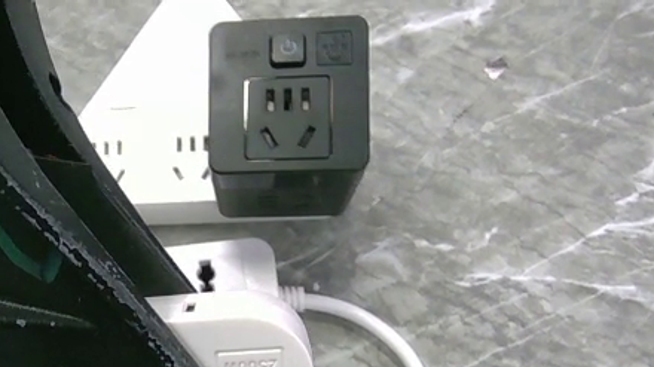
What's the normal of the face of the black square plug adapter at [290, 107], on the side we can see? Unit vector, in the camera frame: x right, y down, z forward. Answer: (0.11, -0.32, -0.94)
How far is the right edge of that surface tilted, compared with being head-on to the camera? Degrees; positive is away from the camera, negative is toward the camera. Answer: 3
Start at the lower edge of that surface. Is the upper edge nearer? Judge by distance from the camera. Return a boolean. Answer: False
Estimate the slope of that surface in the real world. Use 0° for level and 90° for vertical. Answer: 15°.
